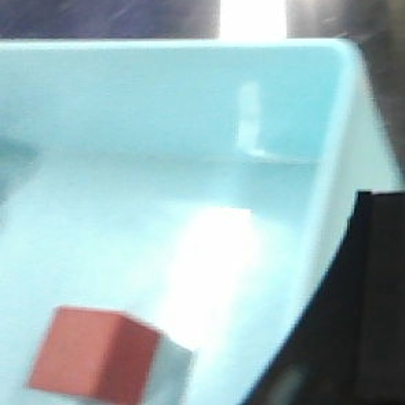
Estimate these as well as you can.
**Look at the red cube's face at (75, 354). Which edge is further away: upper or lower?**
The upper edge.

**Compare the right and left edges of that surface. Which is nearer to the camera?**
The right edge.

